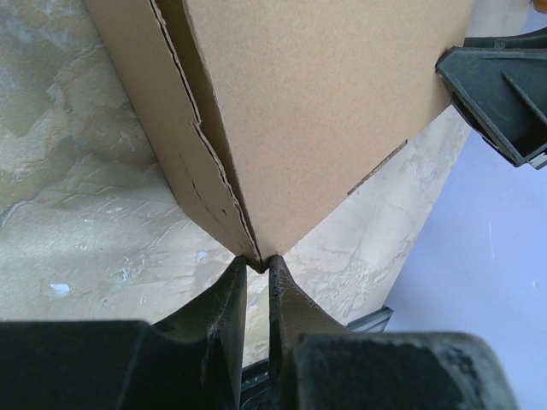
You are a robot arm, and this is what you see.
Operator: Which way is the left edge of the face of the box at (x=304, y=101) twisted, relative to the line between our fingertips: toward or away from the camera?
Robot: toward
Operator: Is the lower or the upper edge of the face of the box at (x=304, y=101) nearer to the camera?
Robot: upper
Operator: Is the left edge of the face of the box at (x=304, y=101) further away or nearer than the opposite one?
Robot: nearer
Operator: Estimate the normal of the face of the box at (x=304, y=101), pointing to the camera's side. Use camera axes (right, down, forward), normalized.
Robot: x=0.70, y=0.39, z=-0.60
